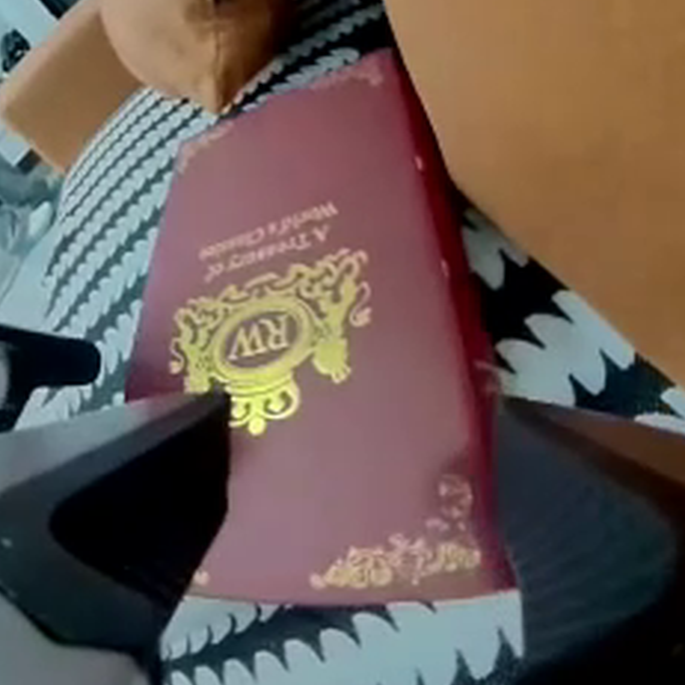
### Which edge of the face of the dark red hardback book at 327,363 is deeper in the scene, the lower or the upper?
the upper edge

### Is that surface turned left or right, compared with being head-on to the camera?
left

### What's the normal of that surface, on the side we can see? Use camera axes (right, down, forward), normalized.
(-0.43, -0.32, -0.85)

